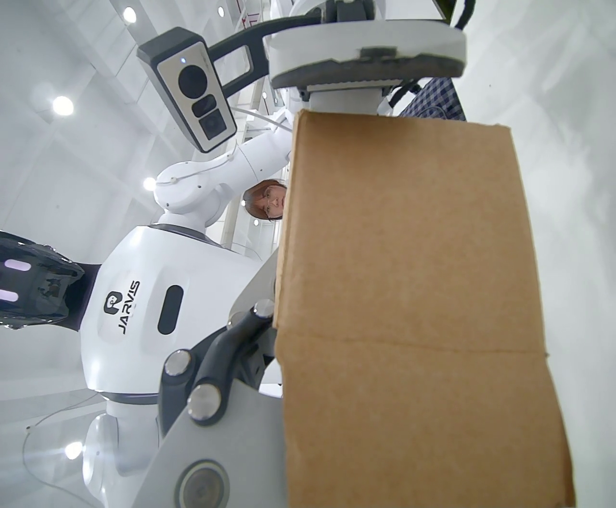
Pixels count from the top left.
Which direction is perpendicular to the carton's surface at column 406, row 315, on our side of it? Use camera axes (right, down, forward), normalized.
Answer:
(-0.02, -0.28, -0.96)
